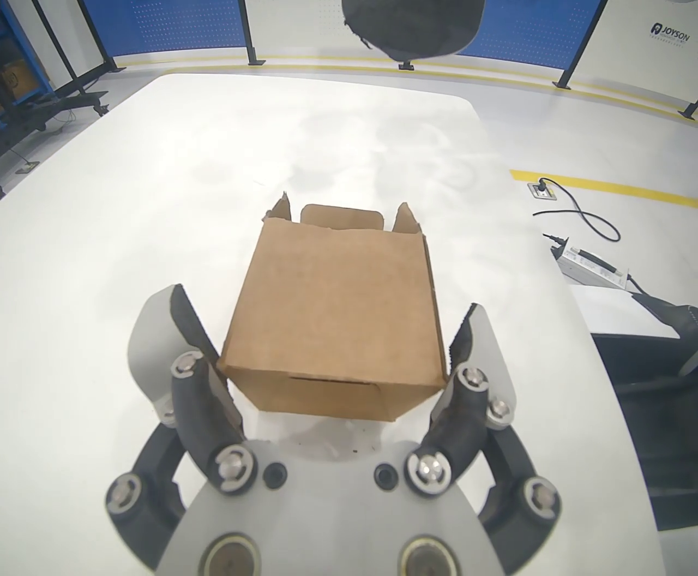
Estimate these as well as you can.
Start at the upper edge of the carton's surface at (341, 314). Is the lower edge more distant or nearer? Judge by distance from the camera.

Nearer

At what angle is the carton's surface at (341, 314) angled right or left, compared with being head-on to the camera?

Right by 4 degrees

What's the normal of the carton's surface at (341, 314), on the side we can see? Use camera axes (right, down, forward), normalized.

[0.08, -0.58, -0.81]

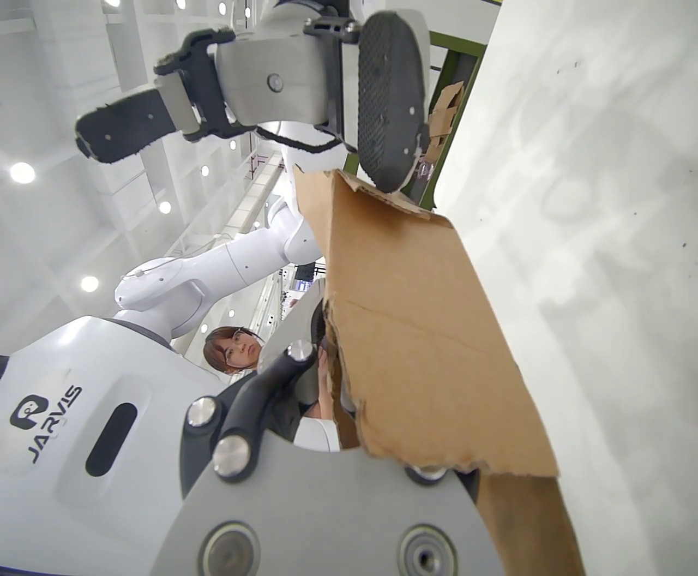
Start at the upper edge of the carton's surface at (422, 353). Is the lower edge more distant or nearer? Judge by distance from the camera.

Nearer

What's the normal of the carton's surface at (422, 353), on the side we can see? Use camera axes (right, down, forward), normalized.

[0.28, -0.57, -0.78]

